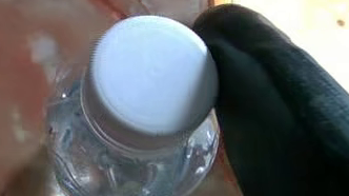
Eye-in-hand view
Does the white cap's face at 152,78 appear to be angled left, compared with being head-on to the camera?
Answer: No
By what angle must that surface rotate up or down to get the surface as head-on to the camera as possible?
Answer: Turn it down by 18°
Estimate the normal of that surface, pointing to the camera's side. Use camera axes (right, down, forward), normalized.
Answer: [0.22, -0.26, -0.94]
